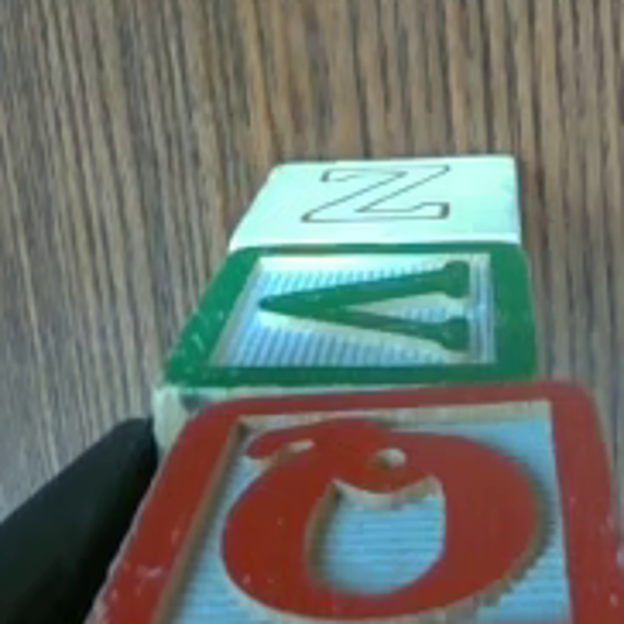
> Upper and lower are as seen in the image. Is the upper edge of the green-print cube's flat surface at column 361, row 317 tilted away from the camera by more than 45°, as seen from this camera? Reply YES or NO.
YES
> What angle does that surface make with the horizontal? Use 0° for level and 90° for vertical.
90°
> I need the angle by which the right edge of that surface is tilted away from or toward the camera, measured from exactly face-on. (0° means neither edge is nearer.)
6° toward the camera
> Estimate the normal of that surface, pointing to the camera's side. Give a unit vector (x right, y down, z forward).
x=-0.06, y=-0.91, z=-0.41
